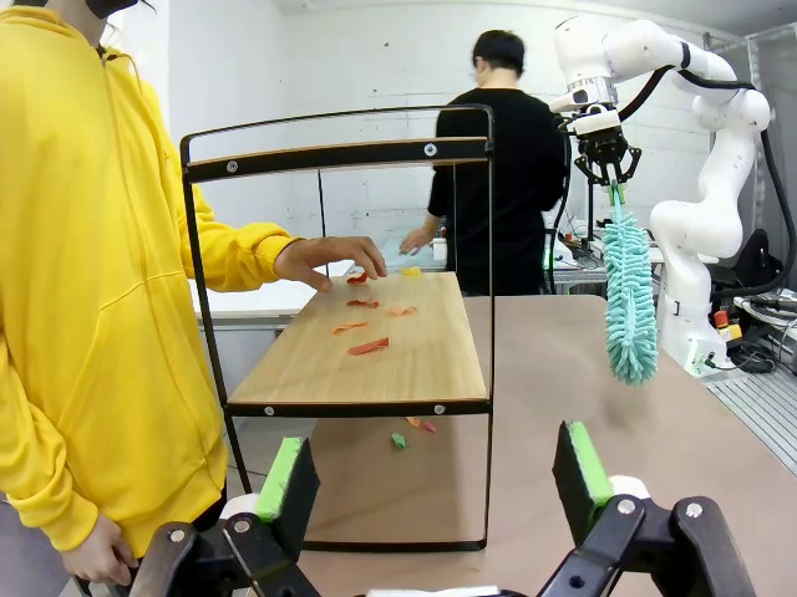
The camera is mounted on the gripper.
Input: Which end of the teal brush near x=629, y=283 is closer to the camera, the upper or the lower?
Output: Lower.
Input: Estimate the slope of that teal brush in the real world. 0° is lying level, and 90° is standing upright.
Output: 35 degrees.
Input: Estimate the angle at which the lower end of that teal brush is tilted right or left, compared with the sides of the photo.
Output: 4 degrees right.
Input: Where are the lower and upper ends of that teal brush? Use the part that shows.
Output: x=633, y=385 and x=618, y=181
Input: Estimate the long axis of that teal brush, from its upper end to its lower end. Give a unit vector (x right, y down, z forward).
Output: x=-0.26, y=0.78, z=-0.57
